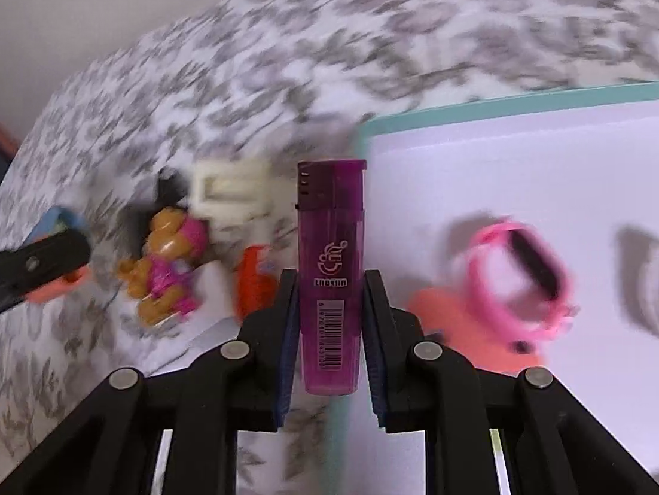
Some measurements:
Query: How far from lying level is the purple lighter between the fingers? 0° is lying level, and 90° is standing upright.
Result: 34 deg.
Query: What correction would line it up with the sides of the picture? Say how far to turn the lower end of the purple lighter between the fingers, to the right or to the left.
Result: Turn it 1 deg right.
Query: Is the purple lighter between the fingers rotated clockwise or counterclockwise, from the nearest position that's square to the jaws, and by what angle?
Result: 1 deg CW.
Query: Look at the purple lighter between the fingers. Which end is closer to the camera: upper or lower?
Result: Upper.
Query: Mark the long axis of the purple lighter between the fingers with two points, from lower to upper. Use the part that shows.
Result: <327, 394> and <332, 160>
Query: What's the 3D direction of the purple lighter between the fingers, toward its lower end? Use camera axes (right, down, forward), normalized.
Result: [-0.02, 0.97, 0.24]
